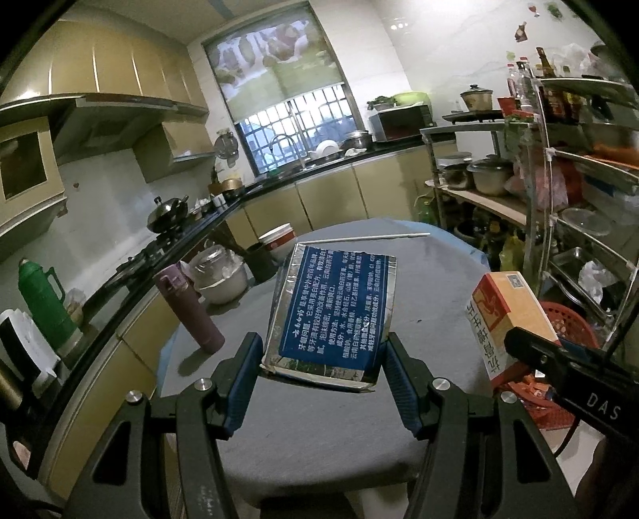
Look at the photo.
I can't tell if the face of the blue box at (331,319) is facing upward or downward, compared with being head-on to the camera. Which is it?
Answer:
Upward.
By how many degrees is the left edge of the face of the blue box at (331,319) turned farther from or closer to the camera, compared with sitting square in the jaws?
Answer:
Farther from the camera by 1°.
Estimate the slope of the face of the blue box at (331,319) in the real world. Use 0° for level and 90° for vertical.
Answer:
36°.
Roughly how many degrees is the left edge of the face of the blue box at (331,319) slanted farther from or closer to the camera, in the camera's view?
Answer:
Closer to the camera by 3°.
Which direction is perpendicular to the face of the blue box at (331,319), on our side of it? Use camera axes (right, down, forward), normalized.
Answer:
x=0.01, y=-0.54, z=-0.84
